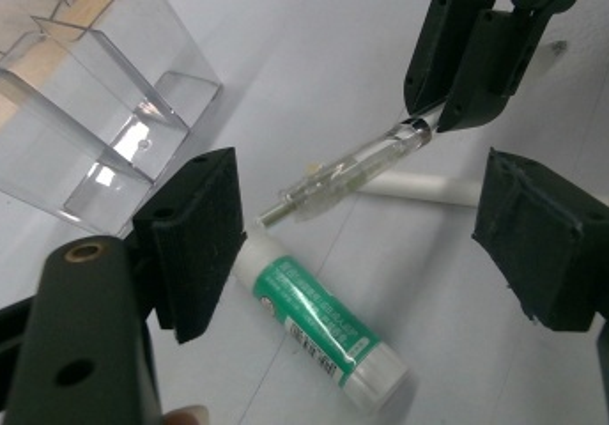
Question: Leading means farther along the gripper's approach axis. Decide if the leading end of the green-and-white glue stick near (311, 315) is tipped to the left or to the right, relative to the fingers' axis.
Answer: to the left

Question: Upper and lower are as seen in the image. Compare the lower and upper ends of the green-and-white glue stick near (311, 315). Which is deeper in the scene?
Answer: the upper end

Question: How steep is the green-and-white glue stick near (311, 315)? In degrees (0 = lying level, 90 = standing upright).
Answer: 0°

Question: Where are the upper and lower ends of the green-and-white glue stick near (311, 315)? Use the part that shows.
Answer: (239, 239) and (389, 395)

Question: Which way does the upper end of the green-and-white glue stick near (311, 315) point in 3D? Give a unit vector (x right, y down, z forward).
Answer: x=-0.65, y=-0.57, z=0.51

